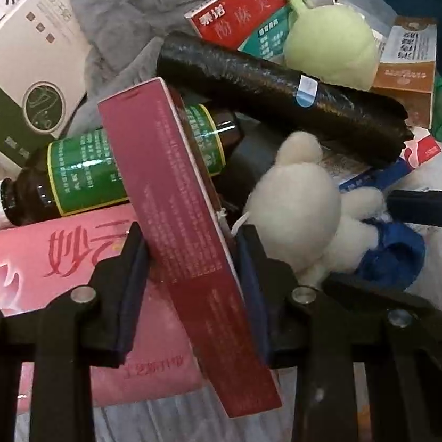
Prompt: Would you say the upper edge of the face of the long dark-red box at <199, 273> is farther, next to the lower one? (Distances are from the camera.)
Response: no

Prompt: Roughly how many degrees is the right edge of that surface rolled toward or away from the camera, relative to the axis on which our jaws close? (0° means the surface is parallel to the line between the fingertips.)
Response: toward by 8 degrees

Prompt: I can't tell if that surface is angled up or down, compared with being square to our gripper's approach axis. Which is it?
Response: up

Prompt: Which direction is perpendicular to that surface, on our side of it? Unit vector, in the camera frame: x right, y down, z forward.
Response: [-0.04, 0.24, -0.97]

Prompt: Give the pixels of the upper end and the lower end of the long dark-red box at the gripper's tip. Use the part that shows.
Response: <129, 87> and <254, 417>

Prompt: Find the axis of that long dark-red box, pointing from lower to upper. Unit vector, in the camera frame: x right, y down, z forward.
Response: [-0.32, -0.92, -0.21]

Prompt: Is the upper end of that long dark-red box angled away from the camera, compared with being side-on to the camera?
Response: no

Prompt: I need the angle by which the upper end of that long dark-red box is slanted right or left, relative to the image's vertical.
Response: left by 21 degrees

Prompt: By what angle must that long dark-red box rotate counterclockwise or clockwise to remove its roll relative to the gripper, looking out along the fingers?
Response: turn it clockwise by 21 degrees

